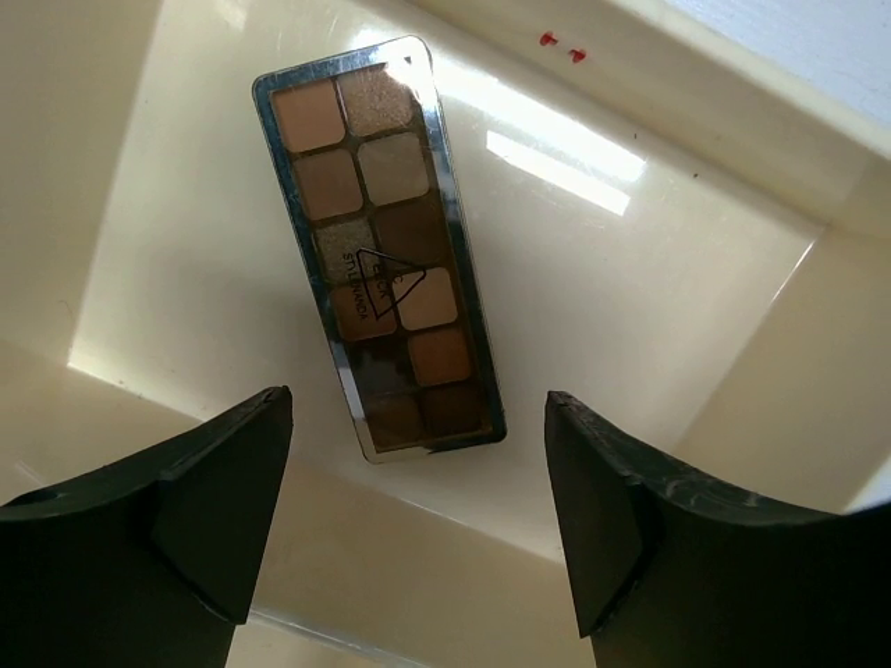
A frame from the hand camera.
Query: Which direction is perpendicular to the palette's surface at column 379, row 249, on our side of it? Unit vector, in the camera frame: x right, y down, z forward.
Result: [0.05, 0.31, -0.95]
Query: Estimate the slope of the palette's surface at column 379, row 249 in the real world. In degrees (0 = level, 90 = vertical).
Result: 3°
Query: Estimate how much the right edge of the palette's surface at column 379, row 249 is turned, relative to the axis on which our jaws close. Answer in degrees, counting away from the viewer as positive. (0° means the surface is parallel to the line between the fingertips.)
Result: 2
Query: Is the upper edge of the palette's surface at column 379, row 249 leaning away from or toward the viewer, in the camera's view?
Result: toward
